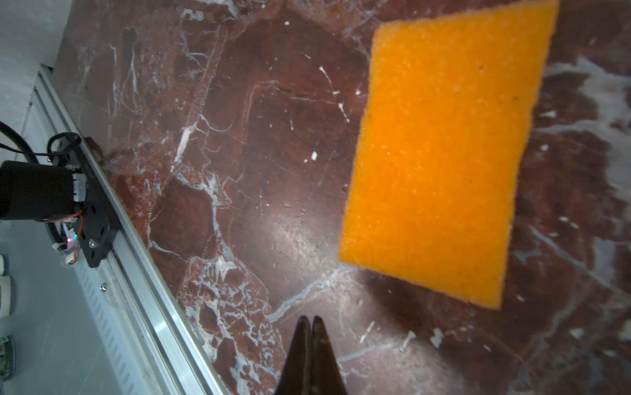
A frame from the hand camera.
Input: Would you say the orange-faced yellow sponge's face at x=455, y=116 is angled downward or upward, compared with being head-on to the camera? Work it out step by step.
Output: Normal (right, down, forward): [-0.43, -0.07, -0.90]
Result: upward
